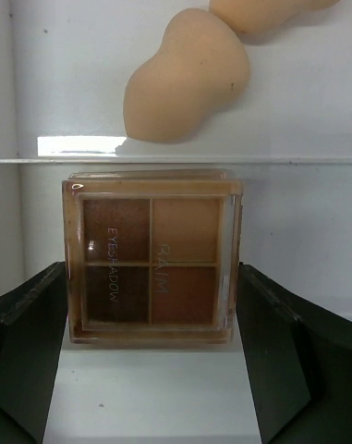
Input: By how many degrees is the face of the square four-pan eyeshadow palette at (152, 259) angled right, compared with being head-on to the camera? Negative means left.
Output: 0
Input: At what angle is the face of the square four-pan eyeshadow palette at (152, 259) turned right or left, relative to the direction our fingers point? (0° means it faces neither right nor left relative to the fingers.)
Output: 1° right.
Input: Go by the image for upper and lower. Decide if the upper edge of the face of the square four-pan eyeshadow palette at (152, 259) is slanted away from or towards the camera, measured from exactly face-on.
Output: Towards the camera.
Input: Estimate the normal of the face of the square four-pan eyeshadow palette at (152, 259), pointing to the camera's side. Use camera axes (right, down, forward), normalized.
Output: (0.06, 0.18, -0.98)
